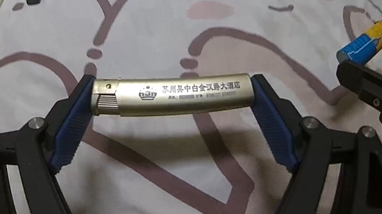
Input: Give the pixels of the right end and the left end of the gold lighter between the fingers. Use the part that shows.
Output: (254, 89) and (90, 97)
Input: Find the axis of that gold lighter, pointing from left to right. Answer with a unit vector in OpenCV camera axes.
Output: (0.99, -0.07, 0.11)
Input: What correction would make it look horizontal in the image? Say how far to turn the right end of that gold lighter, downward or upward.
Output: Turn it downward by 3 deg.
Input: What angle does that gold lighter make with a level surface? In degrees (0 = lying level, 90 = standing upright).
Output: 1 deg.
